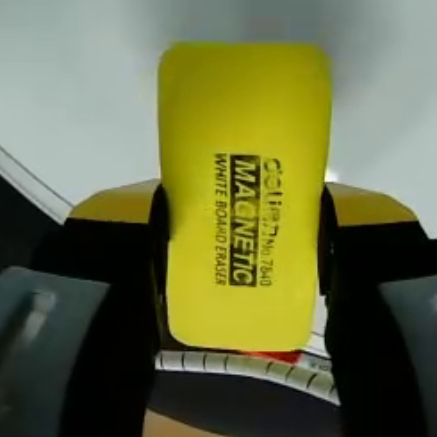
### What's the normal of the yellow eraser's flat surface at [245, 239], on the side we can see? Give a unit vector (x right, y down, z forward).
(-0.09, 0.44, -0.90)

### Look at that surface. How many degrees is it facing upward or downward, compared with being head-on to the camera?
down by 29°

